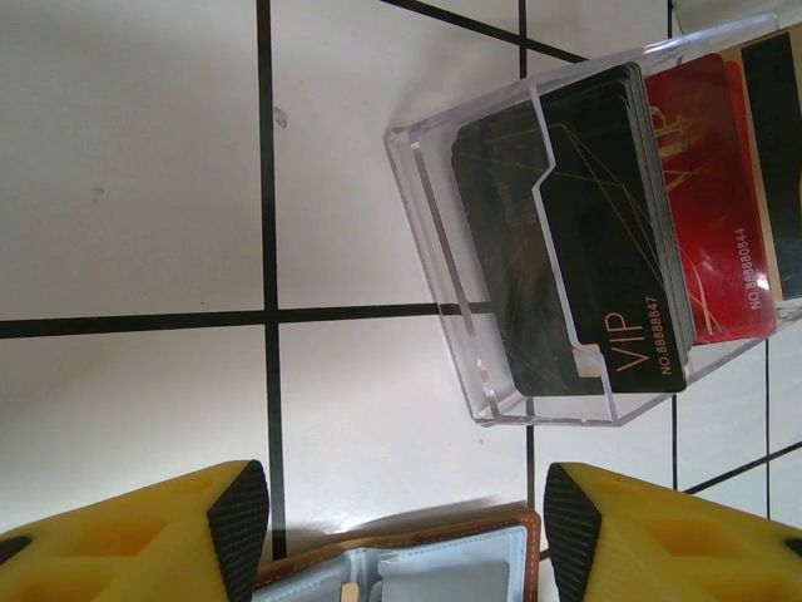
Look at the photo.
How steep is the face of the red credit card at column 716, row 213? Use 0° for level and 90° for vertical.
35°.

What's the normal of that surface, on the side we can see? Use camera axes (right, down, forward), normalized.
x=-0.06, y=0.01, z=-1.00

